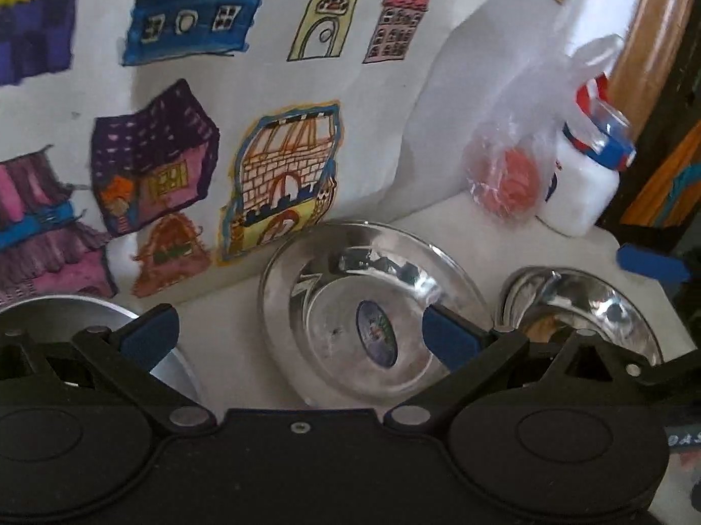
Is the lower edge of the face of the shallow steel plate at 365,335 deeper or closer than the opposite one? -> closer
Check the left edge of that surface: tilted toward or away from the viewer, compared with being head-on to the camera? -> toward
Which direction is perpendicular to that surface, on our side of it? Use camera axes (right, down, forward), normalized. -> x=0.31, y=-0.63, z=-0.71
